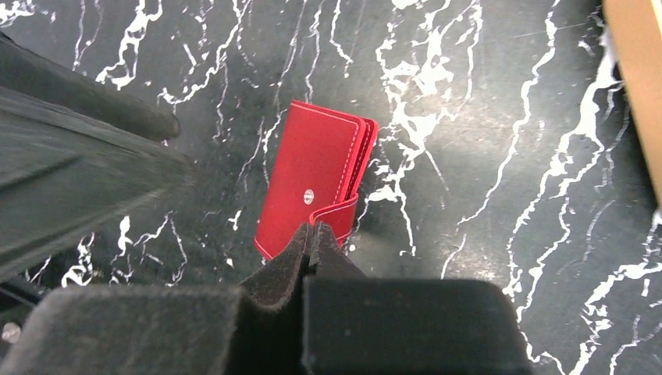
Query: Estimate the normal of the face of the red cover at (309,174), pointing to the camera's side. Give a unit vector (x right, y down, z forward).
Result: x=-0.71, y=-0.01, z=-0.71
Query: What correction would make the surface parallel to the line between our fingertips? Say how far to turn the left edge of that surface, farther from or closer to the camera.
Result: Turn it 46° closer to the camera.
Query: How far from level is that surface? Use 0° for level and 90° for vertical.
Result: 34°.
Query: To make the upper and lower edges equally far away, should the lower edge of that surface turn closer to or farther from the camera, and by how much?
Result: Turn it 3° farther from the camera.
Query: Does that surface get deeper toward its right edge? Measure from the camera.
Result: No.
